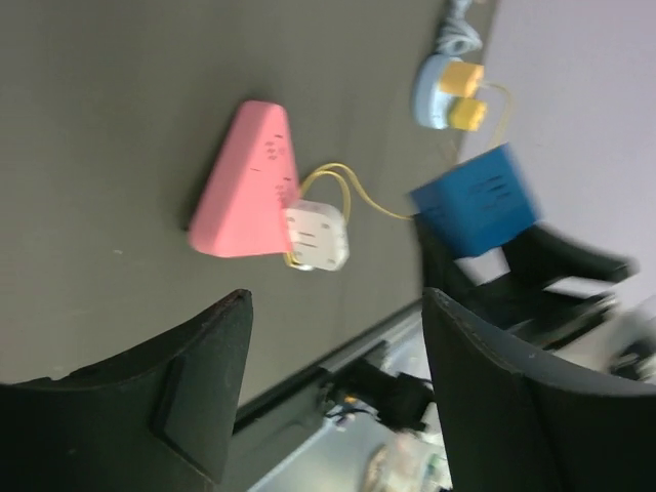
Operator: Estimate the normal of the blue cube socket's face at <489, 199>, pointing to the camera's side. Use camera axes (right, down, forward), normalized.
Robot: x=0.17, y=0.03, z=-0.99
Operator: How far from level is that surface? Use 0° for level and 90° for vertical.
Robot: 47 deg.
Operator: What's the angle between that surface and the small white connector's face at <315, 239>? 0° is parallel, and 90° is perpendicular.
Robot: 53 deg.
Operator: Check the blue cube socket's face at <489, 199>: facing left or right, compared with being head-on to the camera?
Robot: Right.
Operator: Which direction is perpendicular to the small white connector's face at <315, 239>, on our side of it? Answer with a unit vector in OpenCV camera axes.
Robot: x=-0.48, y=0.56, z=-0.67
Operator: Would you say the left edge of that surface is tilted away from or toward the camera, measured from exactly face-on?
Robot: Away.
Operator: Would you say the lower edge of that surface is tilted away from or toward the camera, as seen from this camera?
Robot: Away.
